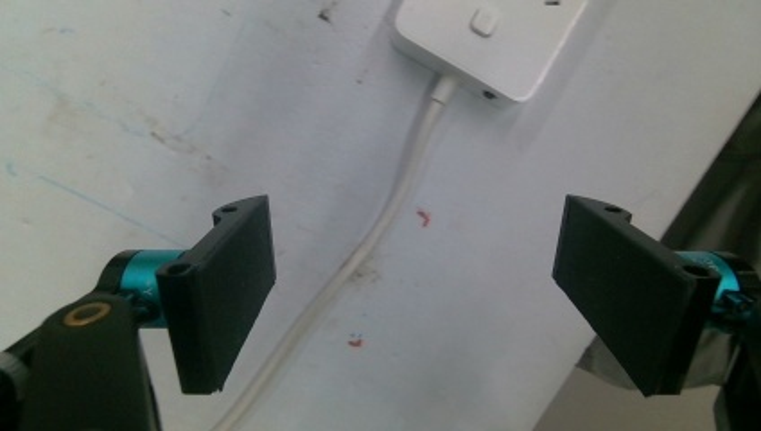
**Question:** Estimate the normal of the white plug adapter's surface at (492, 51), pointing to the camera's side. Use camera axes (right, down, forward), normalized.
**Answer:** [0.02, 0.14, -0.99]

